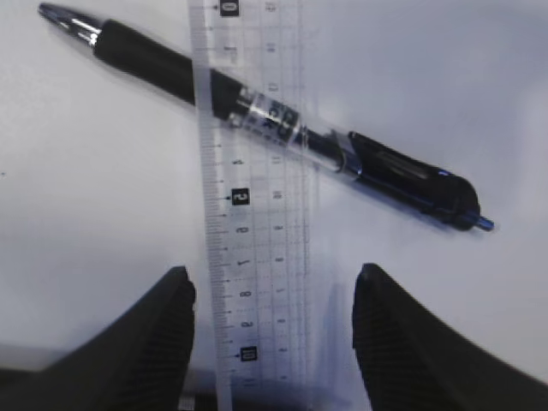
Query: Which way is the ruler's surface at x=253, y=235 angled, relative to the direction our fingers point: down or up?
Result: up
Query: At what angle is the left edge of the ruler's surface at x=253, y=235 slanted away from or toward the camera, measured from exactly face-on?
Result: 5 degrees toward
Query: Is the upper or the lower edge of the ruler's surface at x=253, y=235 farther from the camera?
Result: lower
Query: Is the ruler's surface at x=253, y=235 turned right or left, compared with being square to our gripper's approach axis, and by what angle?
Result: 6 degrees right
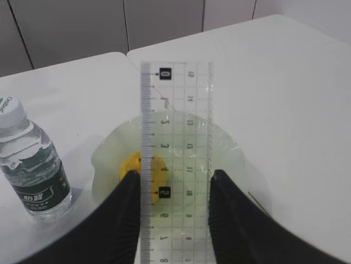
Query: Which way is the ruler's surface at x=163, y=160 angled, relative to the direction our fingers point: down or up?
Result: up
